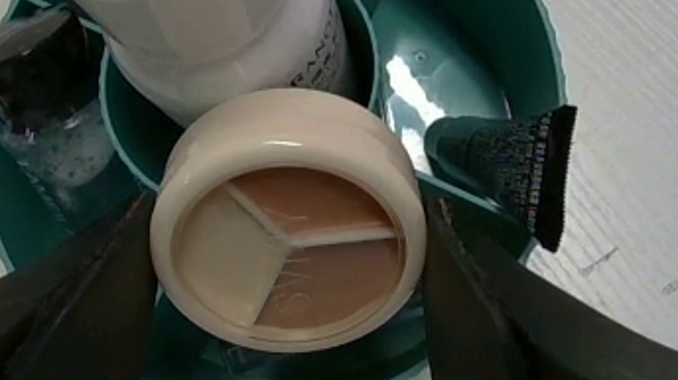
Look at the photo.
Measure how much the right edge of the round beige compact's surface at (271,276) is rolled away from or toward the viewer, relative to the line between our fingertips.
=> 2 deg away from the viewer.
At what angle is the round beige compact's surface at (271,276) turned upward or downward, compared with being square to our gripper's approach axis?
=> 30 deg upward.
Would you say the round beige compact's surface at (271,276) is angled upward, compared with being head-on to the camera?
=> No.
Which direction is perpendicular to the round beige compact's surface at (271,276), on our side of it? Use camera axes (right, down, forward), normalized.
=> [0.05, 0.43, -0.90]
